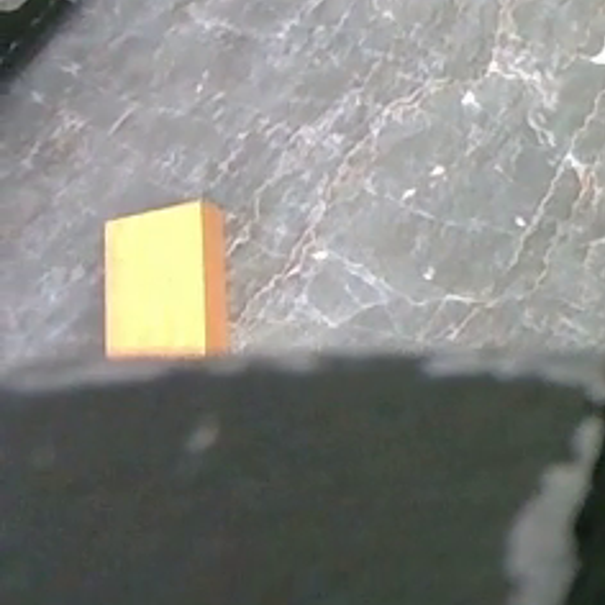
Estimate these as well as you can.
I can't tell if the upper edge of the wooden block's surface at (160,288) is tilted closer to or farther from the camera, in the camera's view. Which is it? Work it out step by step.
Normal (right, down, forward): [-0.38, -0.17, -0.91]
Result: Farther from the camera.
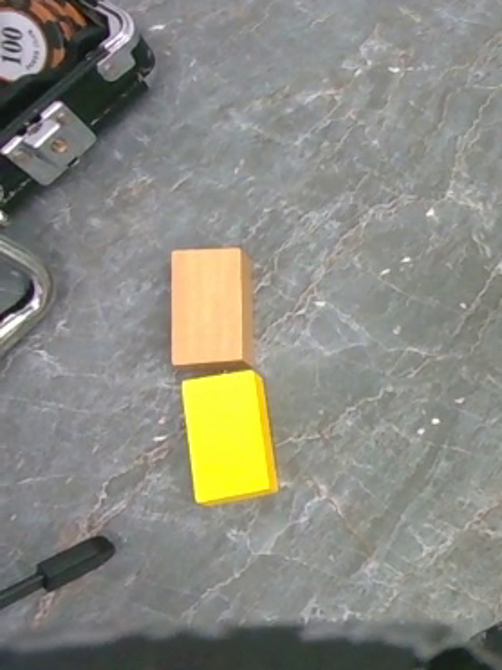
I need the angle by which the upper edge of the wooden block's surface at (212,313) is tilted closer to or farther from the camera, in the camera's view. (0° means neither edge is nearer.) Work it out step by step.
Normal (right, down, forward): [-0.26, -0.31, -0.91]
Result: 20° farther from the camera.
